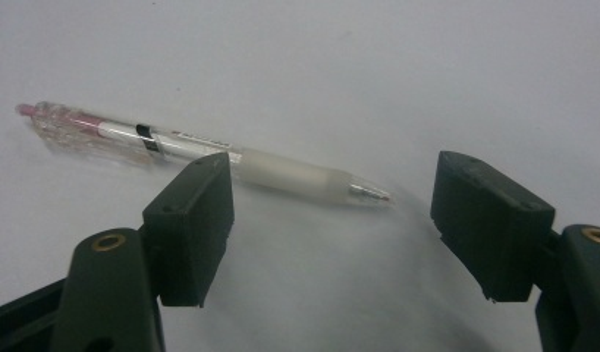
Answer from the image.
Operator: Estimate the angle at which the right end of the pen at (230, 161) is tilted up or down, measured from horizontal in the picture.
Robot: Down by 13°
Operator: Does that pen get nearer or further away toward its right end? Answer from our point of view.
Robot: Nearer
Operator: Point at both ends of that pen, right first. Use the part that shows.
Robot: (393, 198) and (15, 113)
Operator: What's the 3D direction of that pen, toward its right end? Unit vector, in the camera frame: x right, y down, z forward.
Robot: [0.96, 0.22, -0.16]
